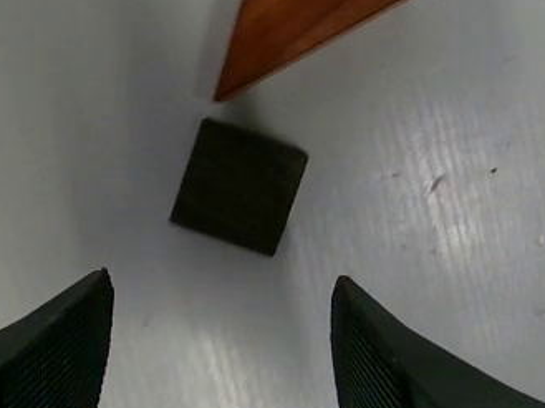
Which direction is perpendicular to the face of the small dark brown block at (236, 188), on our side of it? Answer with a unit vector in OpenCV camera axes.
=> x=0.01, y=0.13, z=-0.99
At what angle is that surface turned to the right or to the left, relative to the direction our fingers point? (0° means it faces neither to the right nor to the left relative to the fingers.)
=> 2 degrees left.
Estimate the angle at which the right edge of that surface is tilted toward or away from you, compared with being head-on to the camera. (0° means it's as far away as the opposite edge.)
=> 3 degrees toward.
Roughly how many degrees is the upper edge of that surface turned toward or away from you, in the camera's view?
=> 6 degrees toward.
